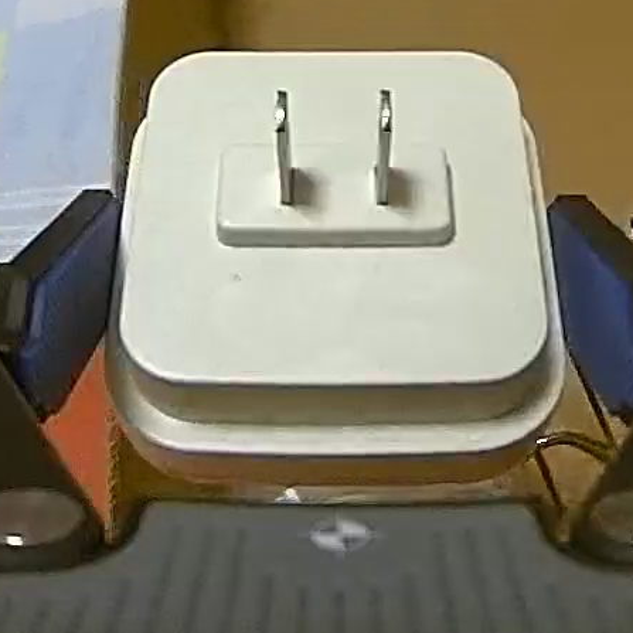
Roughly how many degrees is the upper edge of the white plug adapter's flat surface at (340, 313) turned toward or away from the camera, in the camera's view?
30 deg away
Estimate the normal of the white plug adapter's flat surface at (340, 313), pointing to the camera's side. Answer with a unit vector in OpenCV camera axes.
(-0.01, -0.50, -0.86)
